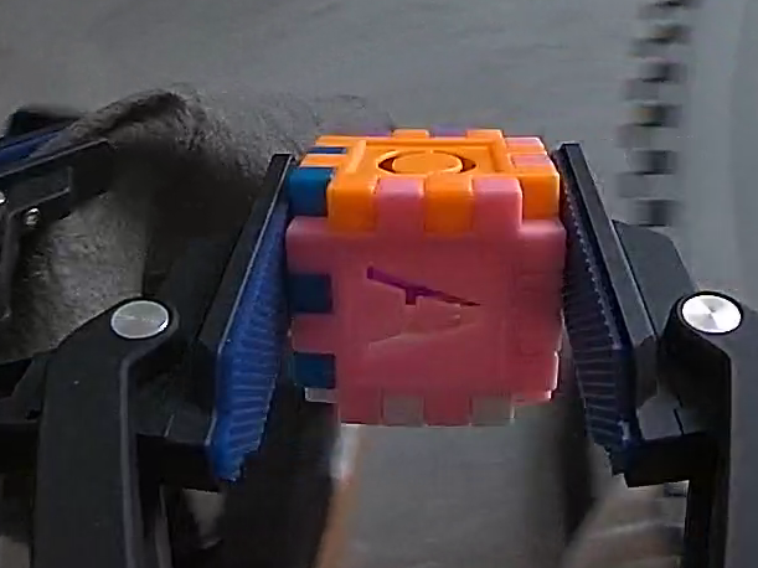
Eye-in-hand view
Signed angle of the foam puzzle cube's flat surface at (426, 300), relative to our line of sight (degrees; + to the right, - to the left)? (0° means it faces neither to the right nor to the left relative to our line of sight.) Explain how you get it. Normal (right, down, forward): (-0.16, 0.36, -0.92)
Result: -6
